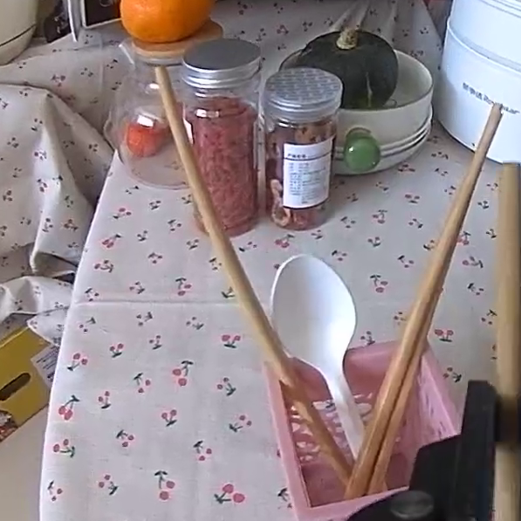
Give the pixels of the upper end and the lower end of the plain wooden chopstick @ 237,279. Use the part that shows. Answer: 156,66 and 348,479
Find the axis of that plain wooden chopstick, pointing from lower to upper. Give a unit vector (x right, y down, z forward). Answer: [-0.37, -0.83, -0.42]
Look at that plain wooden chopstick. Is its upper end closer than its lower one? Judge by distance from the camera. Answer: Yes
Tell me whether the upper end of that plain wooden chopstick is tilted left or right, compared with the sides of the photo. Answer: Left
